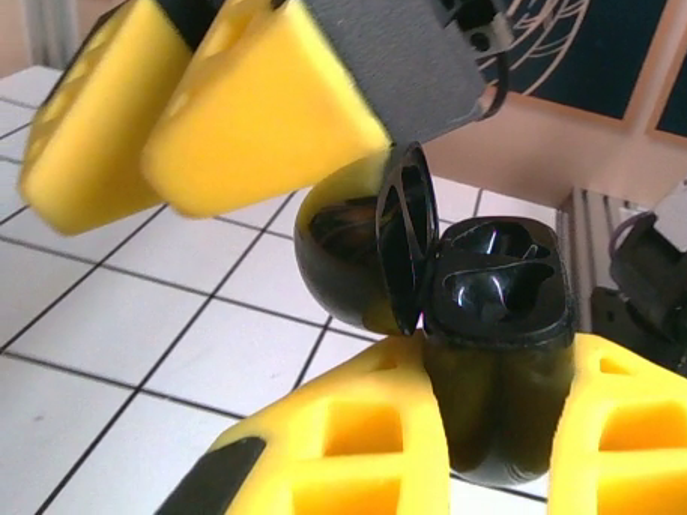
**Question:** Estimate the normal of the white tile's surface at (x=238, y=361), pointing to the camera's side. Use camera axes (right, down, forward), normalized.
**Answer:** [0.11, -0.77, -0.63]

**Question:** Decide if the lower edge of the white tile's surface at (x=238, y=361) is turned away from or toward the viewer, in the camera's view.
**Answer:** Toward the viewer

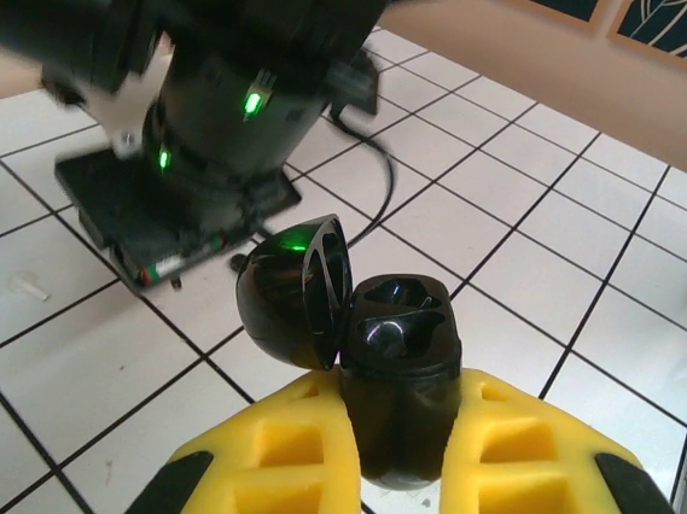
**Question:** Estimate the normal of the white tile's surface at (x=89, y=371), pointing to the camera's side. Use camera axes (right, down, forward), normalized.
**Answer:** [0.11, -0.67, -0.73]

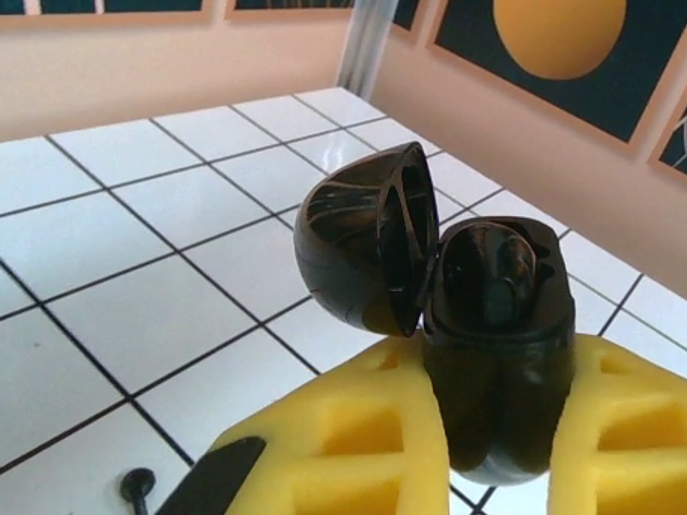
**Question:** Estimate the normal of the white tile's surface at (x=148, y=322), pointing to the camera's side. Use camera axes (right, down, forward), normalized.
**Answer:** [0.22, -0.76, -0.61]

